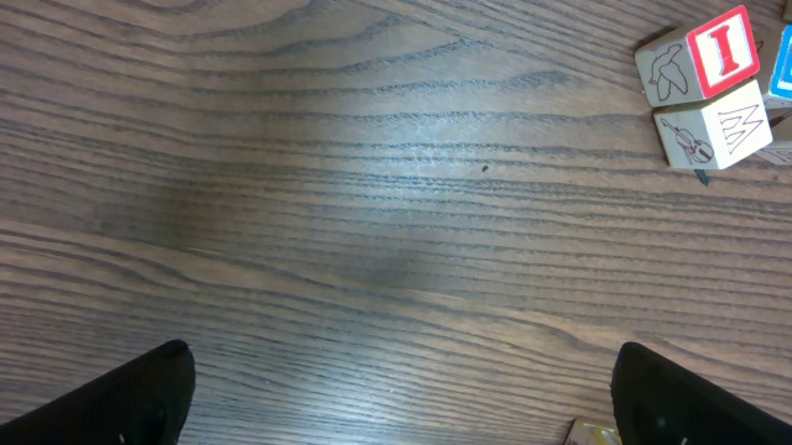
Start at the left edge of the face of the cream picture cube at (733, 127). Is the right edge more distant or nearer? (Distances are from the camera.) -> More distant.
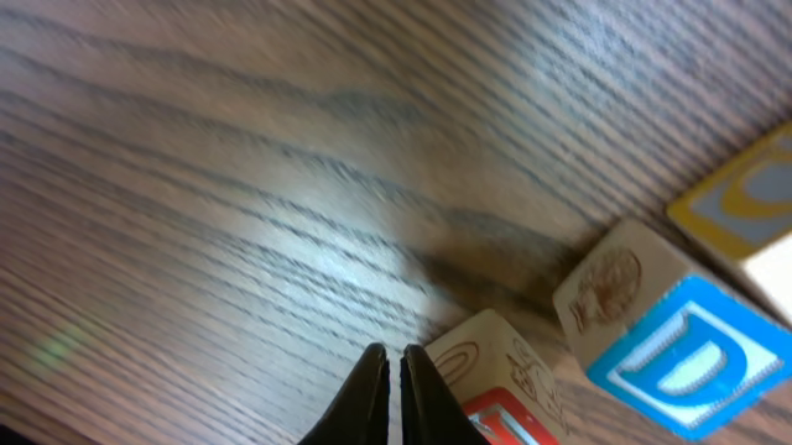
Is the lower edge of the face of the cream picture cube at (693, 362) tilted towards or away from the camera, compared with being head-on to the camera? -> Away.
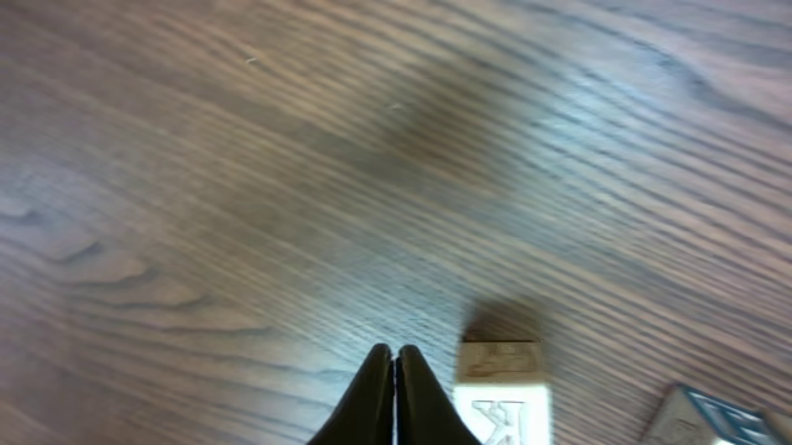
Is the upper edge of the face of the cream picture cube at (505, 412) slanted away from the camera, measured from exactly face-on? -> No.
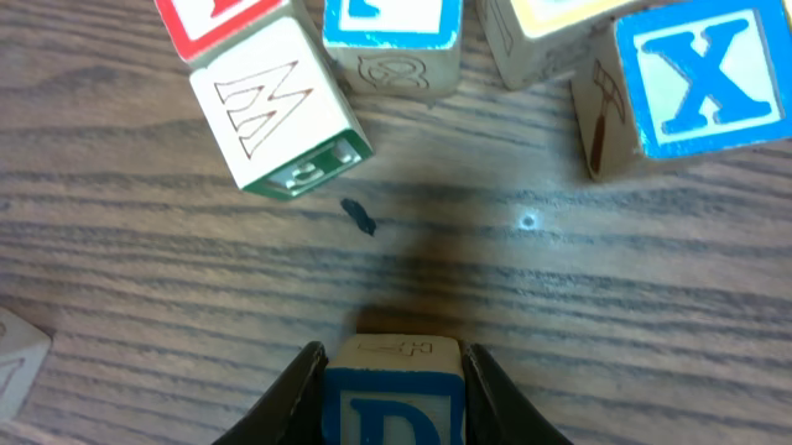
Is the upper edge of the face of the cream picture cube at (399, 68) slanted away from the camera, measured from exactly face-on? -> No.
